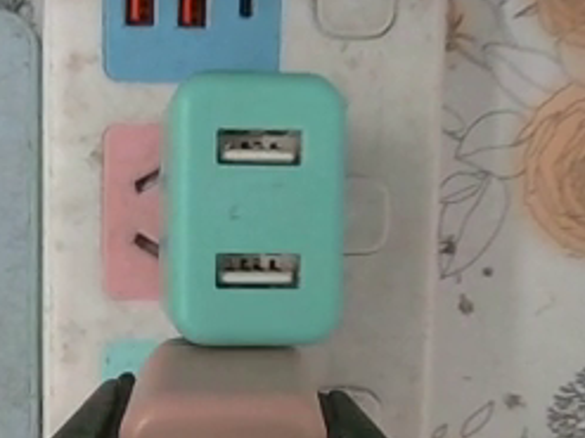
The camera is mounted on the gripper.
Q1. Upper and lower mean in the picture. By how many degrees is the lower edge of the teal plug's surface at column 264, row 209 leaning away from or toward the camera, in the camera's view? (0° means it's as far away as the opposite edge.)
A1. 0 degrees

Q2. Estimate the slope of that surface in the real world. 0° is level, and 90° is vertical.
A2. 1 degree

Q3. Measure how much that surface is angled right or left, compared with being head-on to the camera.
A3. 4 degrees right

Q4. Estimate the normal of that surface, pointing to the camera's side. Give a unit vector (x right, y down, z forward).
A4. [0.10, 0.01, -0.99]

